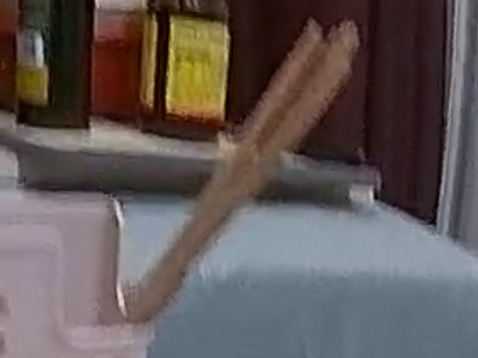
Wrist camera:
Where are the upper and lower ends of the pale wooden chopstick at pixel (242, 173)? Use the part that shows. (351, 24) and (129, 321)
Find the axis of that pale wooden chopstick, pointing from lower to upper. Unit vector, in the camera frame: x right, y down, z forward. [0.61, -0.77, -0.20]
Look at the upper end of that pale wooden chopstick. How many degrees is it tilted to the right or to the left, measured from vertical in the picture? 37 degrees right
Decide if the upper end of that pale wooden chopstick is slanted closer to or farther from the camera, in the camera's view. Closer
